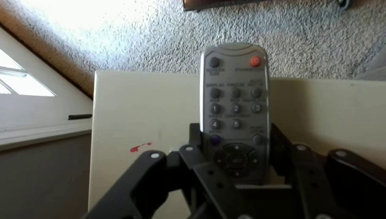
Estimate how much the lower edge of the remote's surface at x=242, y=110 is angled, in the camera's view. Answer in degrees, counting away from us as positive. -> -2
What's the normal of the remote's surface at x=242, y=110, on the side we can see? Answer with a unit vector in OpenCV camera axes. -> [-0.06, -0.03, -1.00]
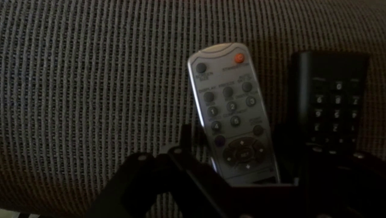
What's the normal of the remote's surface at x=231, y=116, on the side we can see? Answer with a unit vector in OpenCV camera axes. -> [0.06, 0.01, -1.00]
